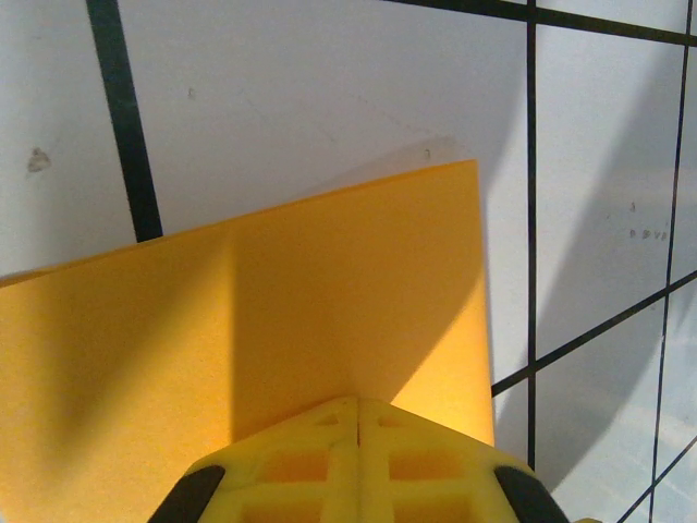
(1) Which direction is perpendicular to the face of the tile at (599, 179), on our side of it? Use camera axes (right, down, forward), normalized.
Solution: (0.56, 0.13, -0.82)
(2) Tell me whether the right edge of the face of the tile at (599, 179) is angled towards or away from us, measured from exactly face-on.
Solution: away
